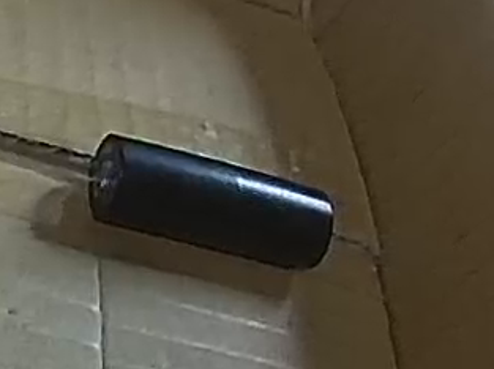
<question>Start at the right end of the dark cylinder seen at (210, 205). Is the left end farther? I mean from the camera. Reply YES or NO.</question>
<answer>NO</answer>
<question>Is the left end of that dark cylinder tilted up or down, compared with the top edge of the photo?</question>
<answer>up</answer>
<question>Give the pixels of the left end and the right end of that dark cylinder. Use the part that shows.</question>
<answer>(88, 172) and (331, 241)</answer>
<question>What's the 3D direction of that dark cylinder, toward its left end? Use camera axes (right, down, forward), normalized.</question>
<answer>[-0.86, -0.22, -0.47]</answer>
